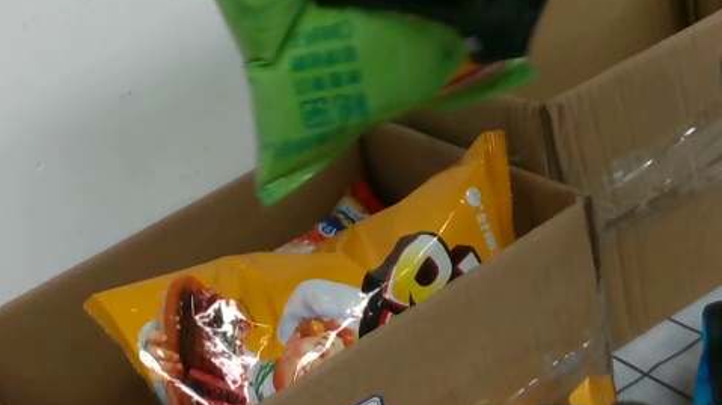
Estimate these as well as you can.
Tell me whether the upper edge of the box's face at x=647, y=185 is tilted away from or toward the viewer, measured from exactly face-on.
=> Toward.
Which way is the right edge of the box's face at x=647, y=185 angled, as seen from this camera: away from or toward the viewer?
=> Away.
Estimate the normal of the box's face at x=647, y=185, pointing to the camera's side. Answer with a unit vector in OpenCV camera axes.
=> [0.50, 0.35, -0.79]
